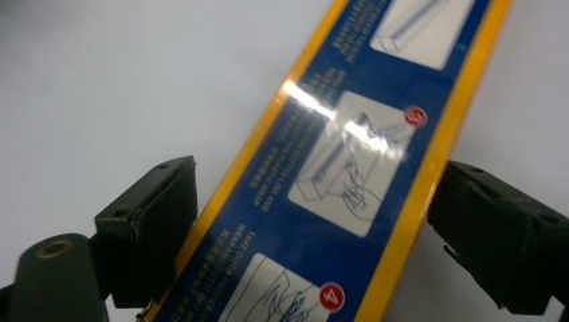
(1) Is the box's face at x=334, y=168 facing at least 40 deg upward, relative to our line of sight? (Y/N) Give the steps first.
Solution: Normal (right, down, forward): [-0.15, -0.30, -0.94]
Result: N
